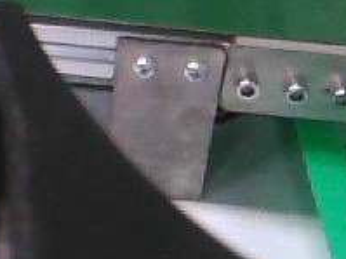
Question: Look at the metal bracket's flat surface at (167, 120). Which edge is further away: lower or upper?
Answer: lower

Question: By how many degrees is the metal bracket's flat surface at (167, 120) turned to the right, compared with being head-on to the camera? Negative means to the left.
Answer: 4

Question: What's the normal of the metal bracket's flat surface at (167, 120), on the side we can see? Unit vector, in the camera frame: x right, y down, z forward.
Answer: x=0.05, y=0.72, z=-0.70

